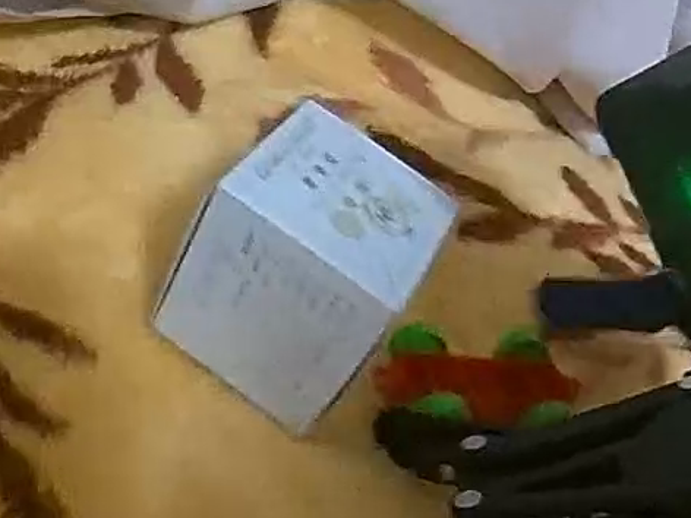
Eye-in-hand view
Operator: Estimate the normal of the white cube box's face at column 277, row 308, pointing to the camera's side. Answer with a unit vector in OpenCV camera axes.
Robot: x=-0.36, y=0.45, z=-0.82
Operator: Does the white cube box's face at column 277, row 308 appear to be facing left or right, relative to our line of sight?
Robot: Left.
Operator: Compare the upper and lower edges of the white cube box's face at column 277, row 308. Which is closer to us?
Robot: Upper.
